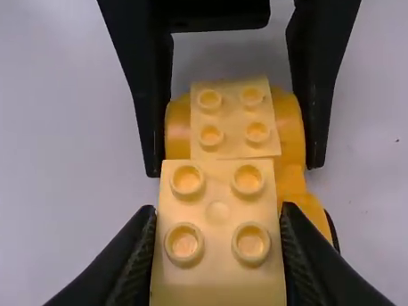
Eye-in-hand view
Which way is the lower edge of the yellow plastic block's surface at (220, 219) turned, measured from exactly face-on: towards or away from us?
towards us
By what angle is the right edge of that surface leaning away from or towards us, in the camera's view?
2 deg towards us
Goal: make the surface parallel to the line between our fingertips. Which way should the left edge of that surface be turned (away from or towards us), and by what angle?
turn it 1 deg towards us
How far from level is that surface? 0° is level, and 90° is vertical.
3 deg
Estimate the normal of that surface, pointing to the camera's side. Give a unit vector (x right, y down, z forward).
(-0.07, -0.47, -0.88)
